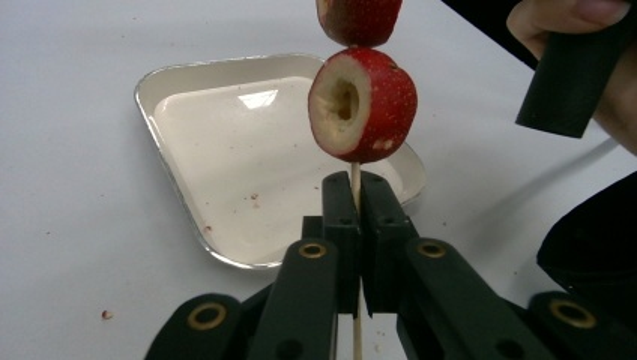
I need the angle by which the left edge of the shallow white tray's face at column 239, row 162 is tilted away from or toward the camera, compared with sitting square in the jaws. 16 deg toward
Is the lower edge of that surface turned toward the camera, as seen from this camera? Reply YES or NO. YES
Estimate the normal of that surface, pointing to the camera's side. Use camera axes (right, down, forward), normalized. [0.27, -0.60, -0.76]
